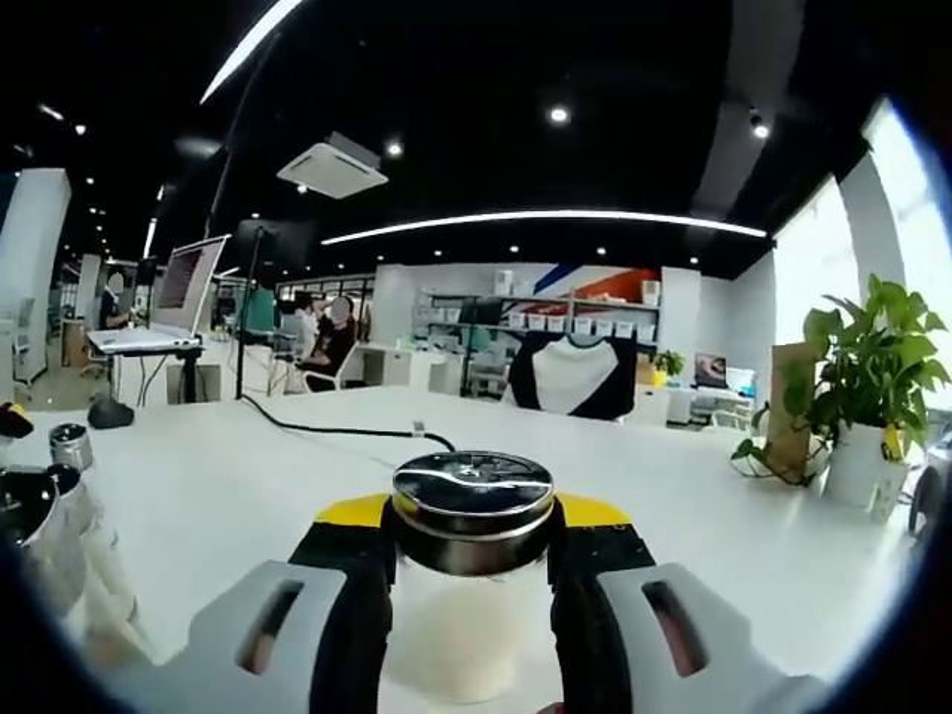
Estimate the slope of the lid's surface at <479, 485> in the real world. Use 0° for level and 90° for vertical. 5 degrees
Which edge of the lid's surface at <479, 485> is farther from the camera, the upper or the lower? upper
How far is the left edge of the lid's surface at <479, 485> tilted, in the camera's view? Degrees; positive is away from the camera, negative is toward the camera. -6
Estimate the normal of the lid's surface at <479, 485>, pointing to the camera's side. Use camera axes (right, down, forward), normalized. (0.05, -0.99, -0.10)
